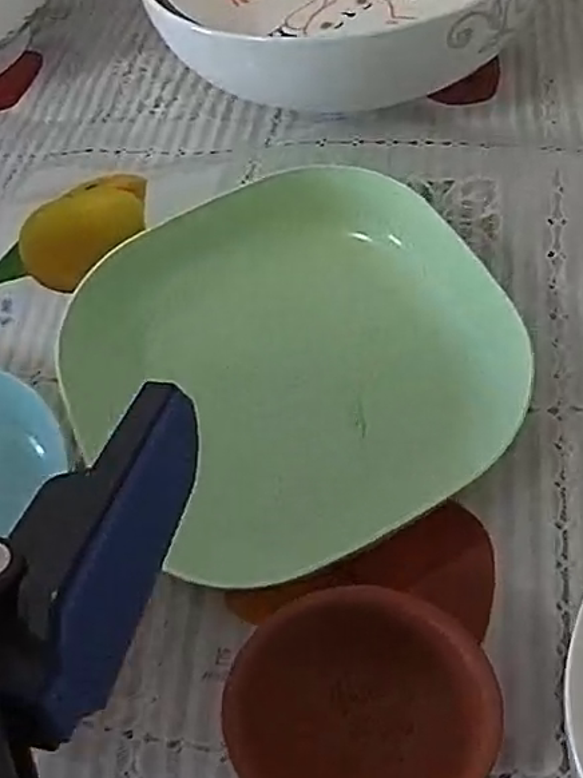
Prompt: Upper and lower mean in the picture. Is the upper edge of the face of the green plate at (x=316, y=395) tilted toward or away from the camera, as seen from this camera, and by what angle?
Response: away by 29°

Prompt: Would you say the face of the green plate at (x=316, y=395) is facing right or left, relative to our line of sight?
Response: left

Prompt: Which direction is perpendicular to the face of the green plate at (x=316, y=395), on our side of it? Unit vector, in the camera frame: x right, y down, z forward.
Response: [-0.18, -0.49, -0.85]

